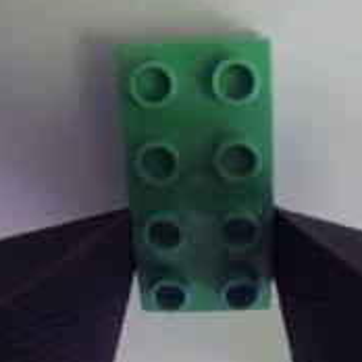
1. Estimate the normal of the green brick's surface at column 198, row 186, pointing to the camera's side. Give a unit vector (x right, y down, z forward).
[-0.03, 0.32, -0.95]
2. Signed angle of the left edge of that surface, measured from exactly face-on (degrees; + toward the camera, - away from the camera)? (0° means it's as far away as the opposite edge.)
0
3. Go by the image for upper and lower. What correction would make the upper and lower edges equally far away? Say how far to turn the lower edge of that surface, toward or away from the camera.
Turn it 19 degrees toward the camera
